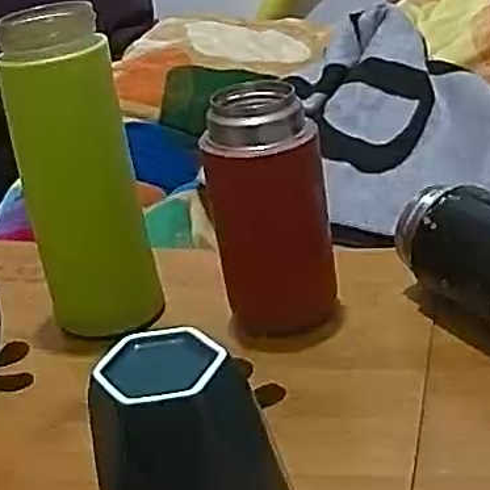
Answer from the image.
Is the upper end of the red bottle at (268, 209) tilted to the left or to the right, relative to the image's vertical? left
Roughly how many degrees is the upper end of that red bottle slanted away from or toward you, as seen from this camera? 24 degrees toward
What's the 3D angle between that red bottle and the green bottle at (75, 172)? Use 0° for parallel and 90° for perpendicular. 2 degrees
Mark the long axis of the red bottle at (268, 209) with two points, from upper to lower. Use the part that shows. (249, 81) and (287, 335)
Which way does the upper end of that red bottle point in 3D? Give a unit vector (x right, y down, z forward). [-0.14, -0.89, -0.43]
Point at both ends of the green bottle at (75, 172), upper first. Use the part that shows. (38, 7) and (121, 334)
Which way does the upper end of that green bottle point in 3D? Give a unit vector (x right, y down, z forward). [-0.17, -0.88, -0.44]
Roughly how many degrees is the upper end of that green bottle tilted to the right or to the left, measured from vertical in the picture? 14 degrees left
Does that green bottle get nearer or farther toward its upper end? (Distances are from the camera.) nearer
